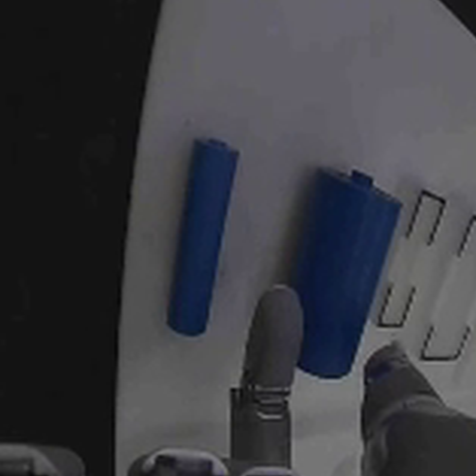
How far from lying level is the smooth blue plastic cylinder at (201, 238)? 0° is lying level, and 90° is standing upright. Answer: 3°.
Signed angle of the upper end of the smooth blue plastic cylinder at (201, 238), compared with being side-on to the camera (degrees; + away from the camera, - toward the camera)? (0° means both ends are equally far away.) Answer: -10
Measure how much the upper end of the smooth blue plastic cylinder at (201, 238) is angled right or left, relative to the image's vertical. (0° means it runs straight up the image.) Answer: Right by 10°.
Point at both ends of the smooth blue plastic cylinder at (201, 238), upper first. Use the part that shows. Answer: (219, 140) and (185, 335)
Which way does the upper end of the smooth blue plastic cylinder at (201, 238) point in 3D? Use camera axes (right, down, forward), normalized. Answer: x=0.23, y=-0.96, z=-0.15
